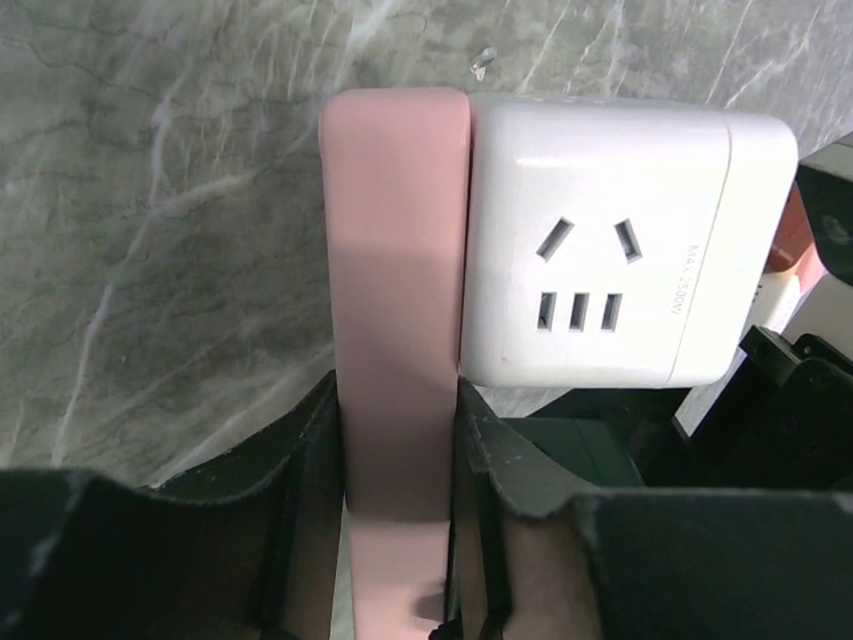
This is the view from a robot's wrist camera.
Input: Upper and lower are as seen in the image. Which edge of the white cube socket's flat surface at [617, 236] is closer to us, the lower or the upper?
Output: Upper
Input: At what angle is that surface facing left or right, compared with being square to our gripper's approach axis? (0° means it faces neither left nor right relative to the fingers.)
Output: 0°
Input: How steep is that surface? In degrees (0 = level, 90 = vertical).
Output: 42°
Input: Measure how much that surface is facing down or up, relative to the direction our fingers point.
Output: 26° up
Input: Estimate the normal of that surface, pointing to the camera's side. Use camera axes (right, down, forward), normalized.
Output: x=0.00, y=0.41, z=-0.91
